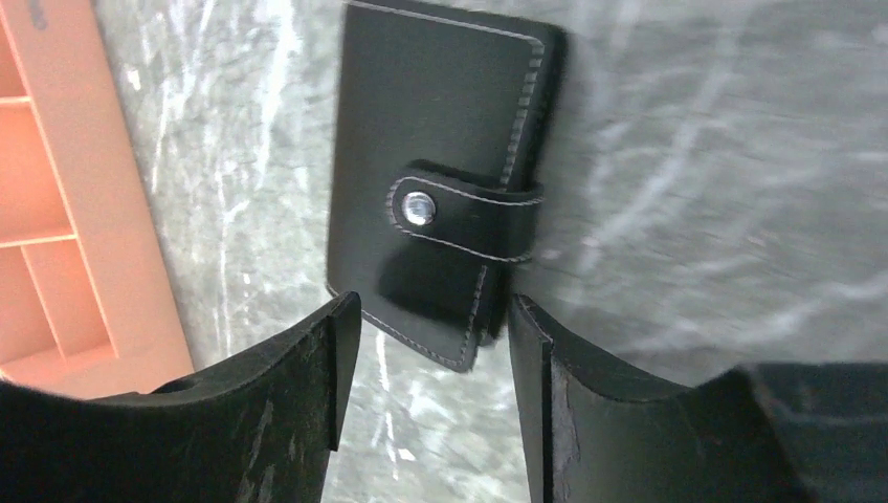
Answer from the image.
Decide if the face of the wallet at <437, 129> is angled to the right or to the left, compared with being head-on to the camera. left
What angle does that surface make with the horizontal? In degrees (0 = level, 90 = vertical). 2°
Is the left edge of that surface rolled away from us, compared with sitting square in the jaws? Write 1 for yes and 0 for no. 1
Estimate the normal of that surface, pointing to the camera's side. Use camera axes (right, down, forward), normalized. [-0.56, 0.25, -0.79]
